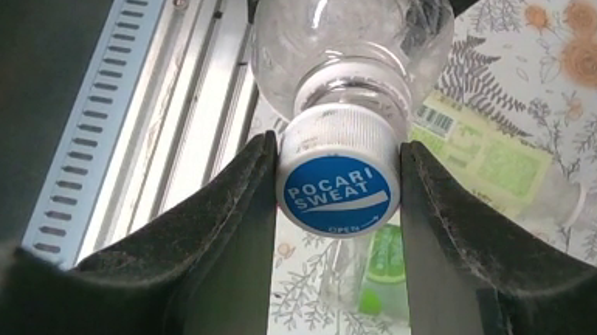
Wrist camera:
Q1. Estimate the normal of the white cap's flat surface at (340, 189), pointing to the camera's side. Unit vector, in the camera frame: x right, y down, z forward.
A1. (-0.08, 0.60, -0.80)

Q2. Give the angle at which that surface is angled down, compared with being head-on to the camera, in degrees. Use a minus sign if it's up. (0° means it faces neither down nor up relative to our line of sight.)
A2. 39

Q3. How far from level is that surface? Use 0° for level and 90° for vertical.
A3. 52 degrees

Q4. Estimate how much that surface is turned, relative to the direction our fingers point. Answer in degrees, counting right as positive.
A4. 0

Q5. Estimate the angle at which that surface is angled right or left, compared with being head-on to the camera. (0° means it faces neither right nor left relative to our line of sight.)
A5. left by 1 degree

